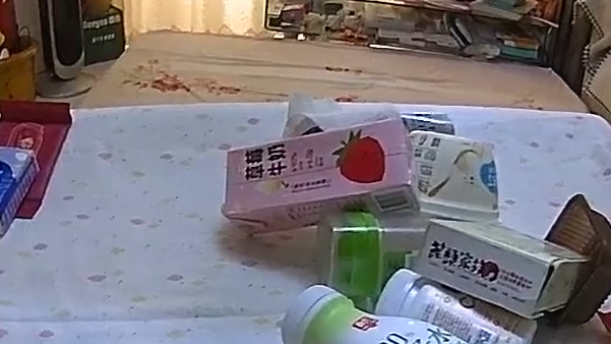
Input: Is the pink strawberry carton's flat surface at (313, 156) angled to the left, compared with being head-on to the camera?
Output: Yes
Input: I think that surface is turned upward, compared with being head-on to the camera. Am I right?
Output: Yes
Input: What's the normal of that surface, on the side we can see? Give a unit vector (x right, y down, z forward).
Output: (-0.36, -0.41, -0.84)
